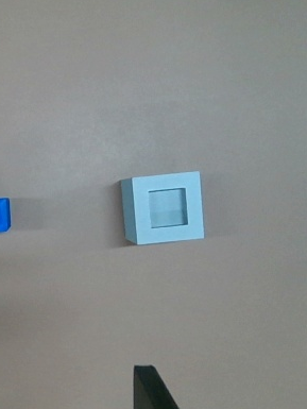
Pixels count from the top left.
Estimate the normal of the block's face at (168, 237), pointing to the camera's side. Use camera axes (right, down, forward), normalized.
[0.26, 0.00, -0.97]
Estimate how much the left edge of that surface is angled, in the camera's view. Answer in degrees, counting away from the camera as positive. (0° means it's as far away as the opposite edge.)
-17
